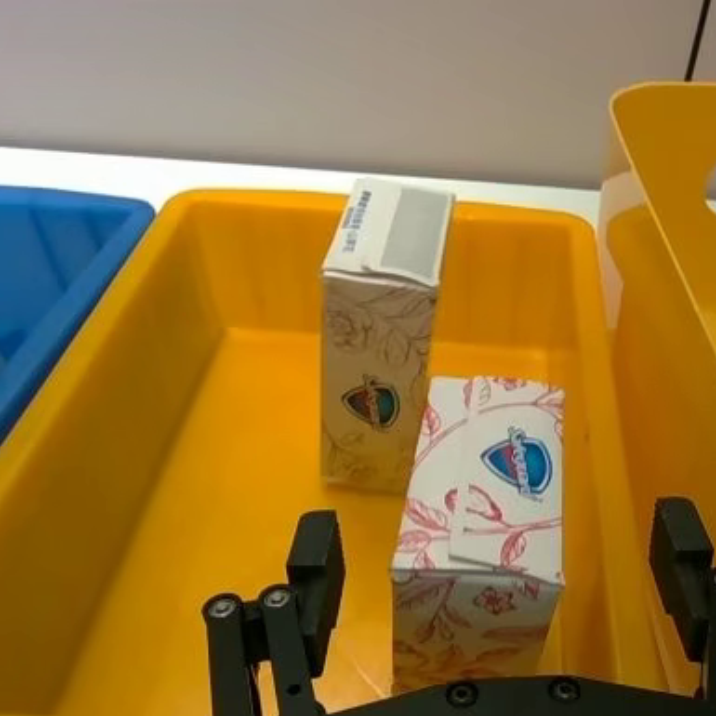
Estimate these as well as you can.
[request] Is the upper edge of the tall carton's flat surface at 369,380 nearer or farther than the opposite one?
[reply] Nearer.
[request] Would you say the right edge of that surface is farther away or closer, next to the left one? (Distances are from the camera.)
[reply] Closer.
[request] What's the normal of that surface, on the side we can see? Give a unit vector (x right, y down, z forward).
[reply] x=-0.23, y=0.64, z=-0.73
